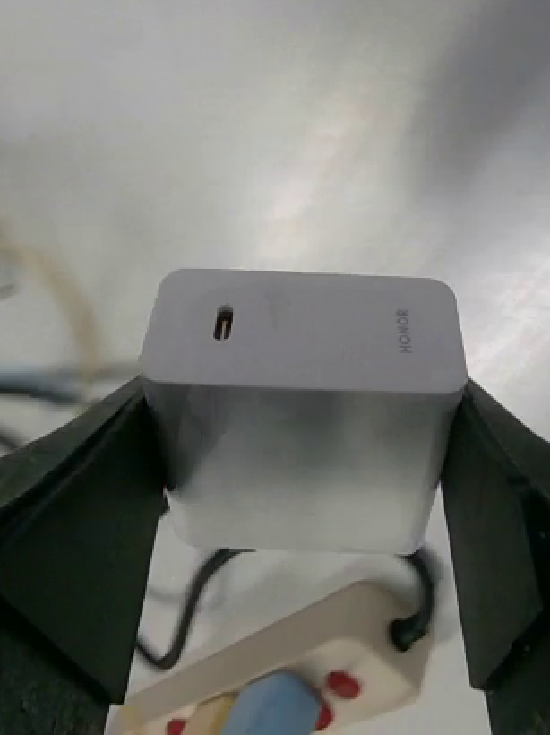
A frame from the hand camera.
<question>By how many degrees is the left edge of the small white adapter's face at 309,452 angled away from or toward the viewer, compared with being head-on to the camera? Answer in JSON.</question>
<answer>{"direction": "away", "degrees": 4}</answer>
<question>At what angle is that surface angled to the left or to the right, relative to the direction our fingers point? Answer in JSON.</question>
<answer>{"direction": "left", "degrees": 1}</answer>
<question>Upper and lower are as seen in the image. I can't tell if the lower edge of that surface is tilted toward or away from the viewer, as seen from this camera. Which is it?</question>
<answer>Away</answer>
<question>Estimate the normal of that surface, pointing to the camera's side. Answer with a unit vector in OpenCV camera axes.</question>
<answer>(-0.07, 0.76, -0.65)</answer>
